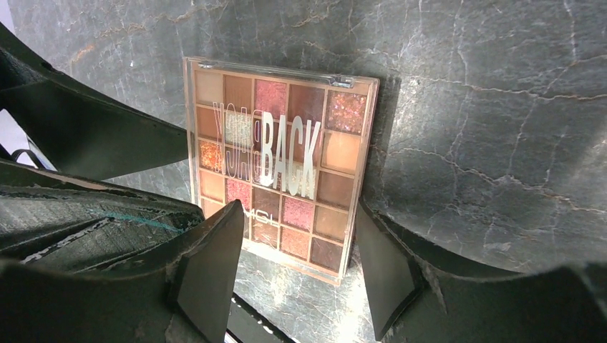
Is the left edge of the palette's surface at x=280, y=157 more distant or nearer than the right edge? More distant
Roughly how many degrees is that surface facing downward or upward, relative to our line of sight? Down by 18 deg
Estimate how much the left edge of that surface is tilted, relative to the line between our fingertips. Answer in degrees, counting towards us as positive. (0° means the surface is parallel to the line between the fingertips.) -26
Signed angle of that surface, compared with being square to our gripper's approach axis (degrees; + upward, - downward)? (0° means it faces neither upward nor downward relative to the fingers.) 31
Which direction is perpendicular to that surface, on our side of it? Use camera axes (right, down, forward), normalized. [-0.44, 0.30, -0.85]
